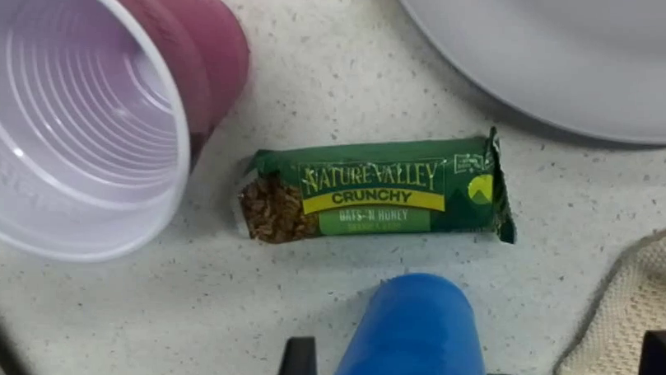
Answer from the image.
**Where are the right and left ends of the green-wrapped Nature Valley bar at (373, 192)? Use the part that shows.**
(515, 185) and (232, 199)

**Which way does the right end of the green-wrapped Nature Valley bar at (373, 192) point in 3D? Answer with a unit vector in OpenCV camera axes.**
x=0.99, y=-0.05, z=-0.16

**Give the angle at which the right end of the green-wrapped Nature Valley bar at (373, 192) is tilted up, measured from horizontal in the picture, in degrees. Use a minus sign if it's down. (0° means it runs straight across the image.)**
3

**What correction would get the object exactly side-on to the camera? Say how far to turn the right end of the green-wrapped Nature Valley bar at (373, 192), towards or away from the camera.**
Turn it 6° away from the camera

